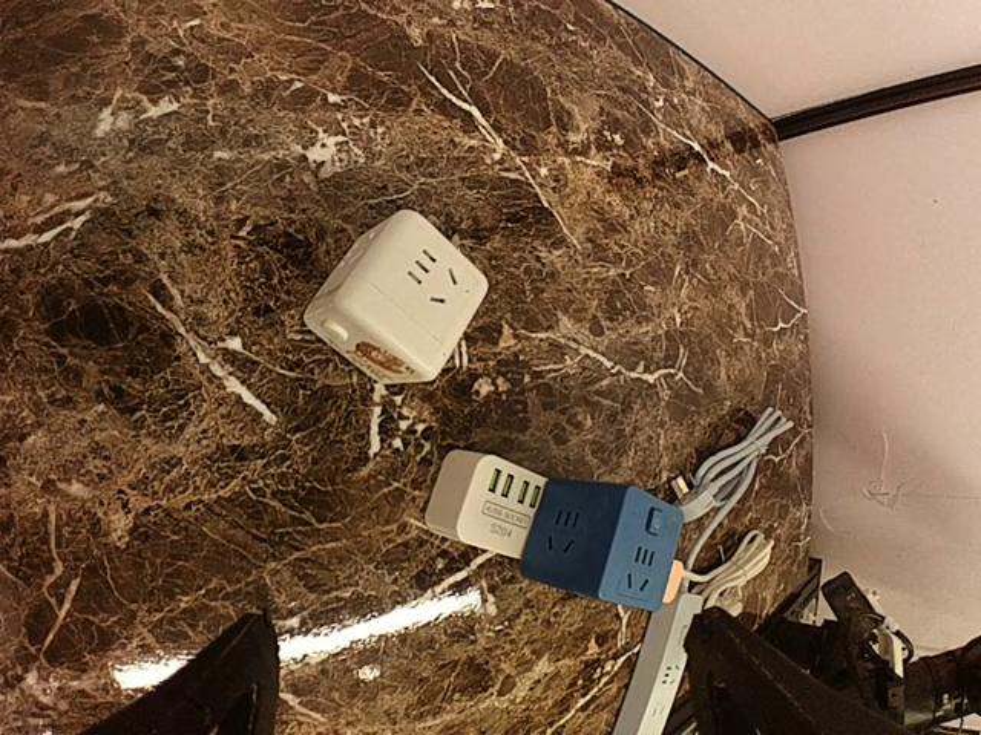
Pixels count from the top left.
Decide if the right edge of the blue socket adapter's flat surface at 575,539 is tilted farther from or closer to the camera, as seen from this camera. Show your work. Normal (right, down, forward): x=-0.73, y=-0.46, z=-0.51
Result: Closer.
